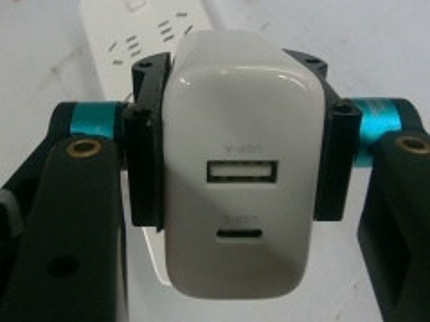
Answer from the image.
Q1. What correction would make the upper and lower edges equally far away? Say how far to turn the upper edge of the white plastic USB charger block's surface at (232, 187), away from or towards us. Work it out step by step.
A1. Normal (right, down, forward): (0.03, 0.40, -0.91)
Result: Turn it 28° away from us.

